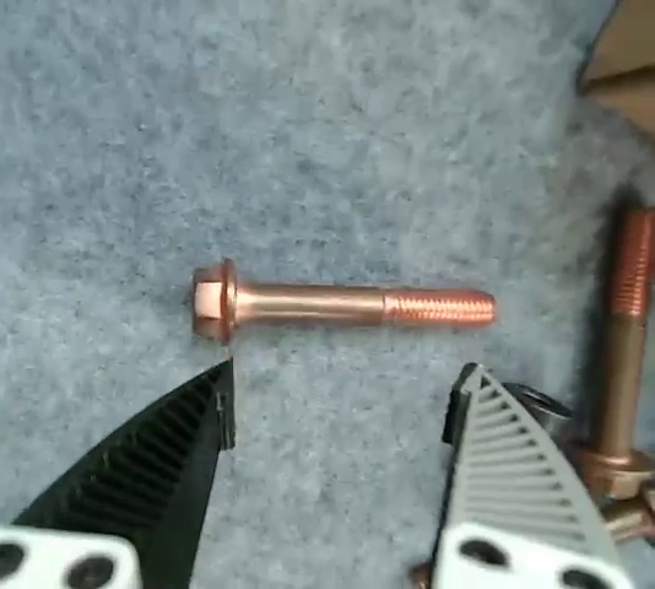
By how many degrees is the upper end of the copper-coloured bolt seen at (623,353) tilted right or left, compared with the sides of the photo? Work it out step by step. Ends: upper (639,209); lower (606,499)
Result: 7° right
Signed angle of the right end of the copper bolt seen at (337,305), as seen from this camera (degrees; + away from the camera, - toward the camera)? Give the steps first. Ends: right (493,308); left (193,302)
Axis, left to right (right, down, forward): x=0.98, y=0.02, z=0.21
Result: 14
